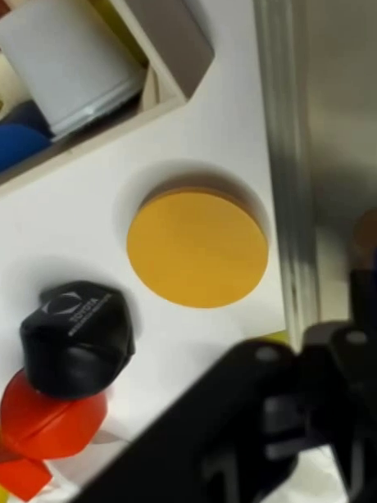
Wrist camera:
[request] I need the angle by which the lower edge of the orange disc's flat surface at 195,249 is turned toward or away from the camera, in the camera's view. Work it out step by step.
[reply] Normal (right, down, forward): x=-0.12, y=0.53, z=-0.84
Result: 32 degrees away from the camera
